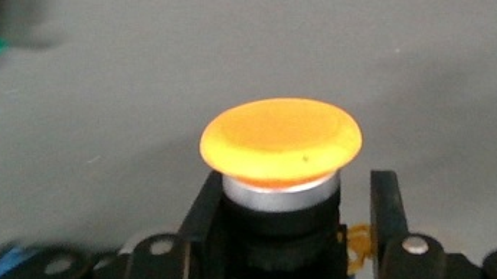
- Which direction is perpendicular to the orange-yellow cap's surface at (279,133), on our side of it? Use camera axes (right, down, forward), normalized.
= (-0.07, -0.88, -0.47)
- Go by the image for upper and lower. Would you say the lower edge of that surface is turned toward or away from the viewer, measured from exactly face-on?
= Toward the viewer.
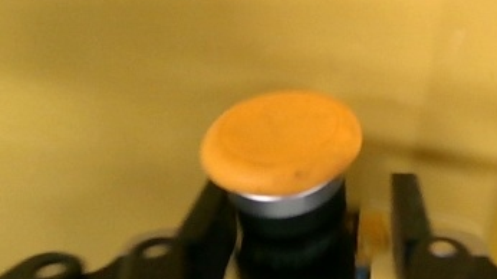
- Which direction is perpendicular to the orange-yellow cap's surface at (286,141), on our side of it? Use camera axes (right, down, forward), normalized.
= (-0.13, -0.74, -0.66)
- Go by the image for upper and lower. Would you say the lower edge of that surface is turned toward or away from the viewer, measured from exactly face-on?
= Toward the viewer.
